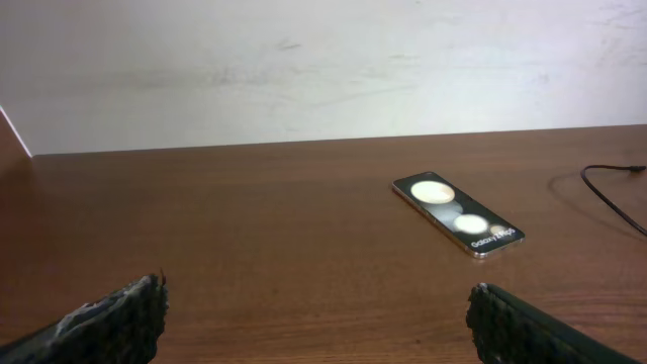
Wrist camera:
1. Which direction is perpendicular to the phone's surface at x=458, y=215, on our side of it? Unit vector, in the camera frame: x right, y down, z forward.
x=-0.06, y=-0.85, z=-0.52
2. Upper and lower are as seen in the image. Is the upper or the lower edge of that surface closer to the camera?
The lower edge
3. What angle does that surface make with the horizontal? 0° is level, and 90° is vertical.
1°
